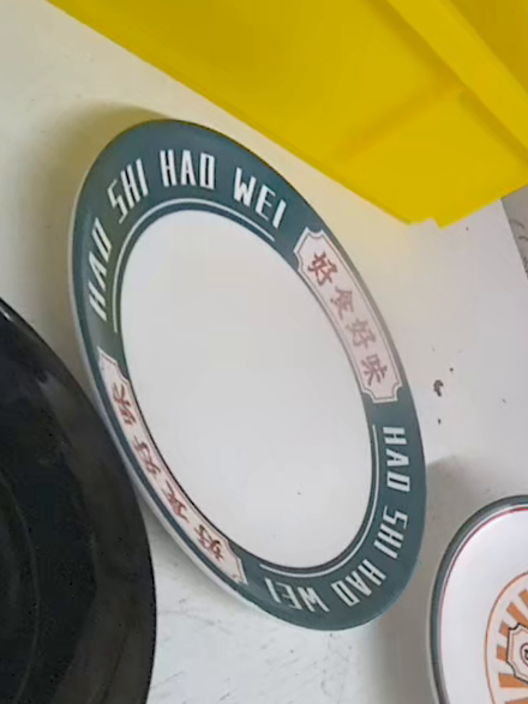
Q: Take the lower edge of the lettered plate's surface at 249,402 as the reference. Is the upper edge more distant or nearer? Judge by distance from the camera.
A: More distant
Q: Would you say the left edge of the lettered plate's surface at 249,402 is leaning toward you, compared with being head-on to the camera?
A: Yes
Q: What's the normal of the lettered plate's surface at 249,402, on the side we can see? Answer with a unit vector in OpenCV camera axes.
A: [0.71, -0.39, -0.59]
